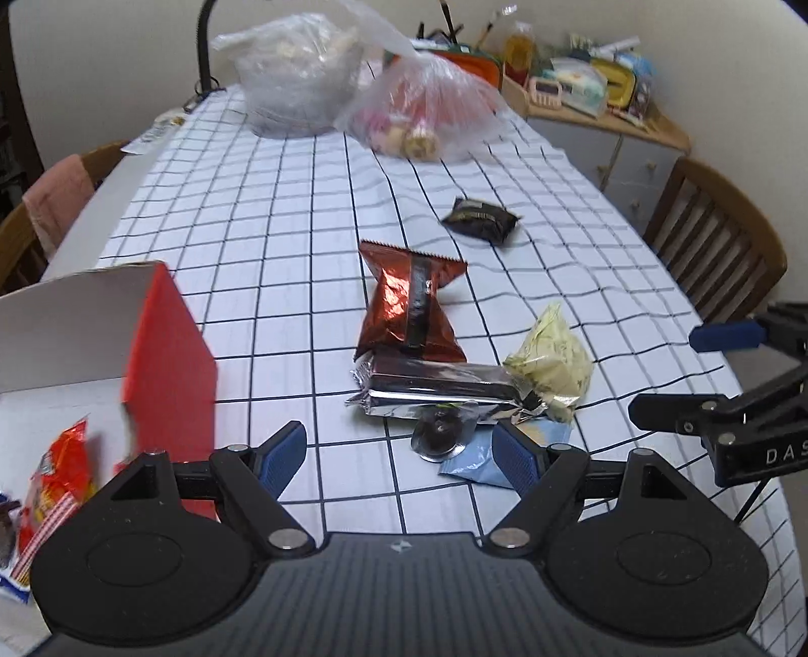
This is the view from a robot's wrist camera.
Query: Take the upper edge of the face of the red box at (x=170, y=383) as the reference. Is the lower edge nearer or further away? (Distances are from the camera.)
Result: nearer
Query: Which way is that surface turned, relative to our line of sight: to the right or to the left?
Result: right
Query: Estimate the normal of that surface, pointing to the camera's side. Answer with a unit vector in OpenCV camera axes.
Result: (0.98, -0.12, 0.17)
